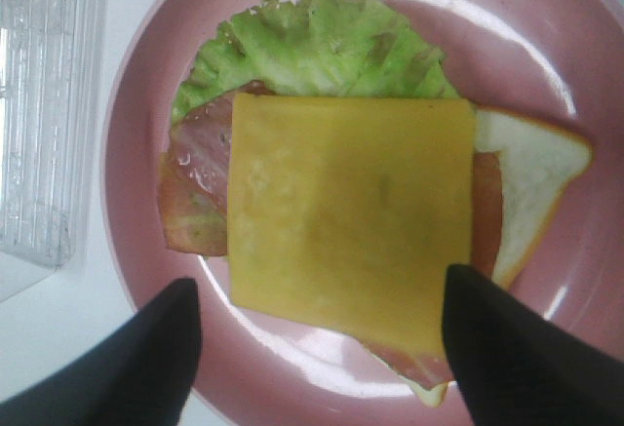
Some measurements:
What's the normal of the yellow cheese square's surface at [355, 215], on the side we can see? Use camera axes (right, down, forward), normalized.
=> [-0.38, 0.14, -0.92]
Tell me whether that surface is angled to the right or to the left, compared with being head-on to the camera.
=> Left
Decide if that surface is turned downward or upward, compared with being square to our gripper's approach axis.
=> Up
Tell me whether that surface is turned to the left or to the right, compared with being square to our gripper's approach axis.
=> Left
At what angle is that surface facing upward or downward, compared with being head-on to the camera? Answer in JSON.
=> {"direction": "down", "degrees": 9}
